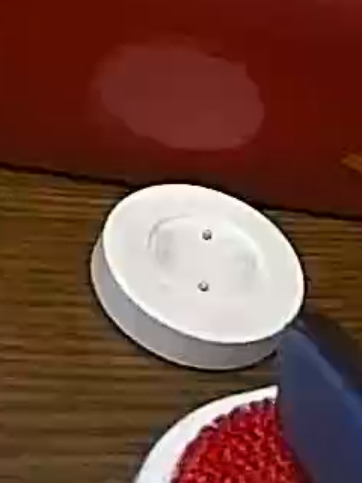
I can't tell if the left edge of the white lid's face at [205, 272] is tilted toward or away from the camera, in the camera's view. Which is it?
toward
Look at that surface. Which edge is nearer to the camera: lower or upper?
lower
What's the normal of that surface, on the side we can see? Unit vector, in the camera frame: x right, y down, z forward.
x=0.31, y=-0.62, z=-0.72
